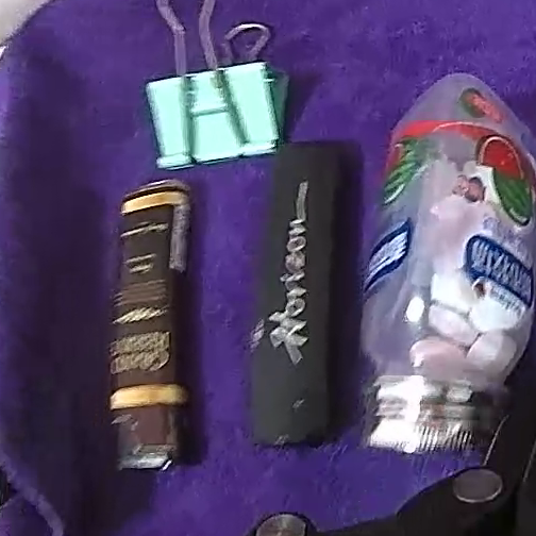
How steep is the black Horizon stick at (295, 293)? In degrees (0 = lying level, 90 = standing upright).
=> 2 degrees
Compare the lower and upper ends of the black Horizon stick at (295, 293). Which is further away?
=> The upper end
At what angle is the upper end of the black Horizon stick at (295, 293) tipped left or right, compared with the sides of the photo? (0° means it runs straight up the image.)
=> Right by 4 degrees
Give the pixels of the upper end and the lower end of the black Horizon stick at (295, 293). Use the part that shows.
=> (311, 140) and (292, 447)
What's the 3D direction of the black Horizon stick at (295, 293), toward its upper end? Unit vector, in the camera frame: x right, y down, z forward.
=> x=0.11, y=-0.92, z=0.39
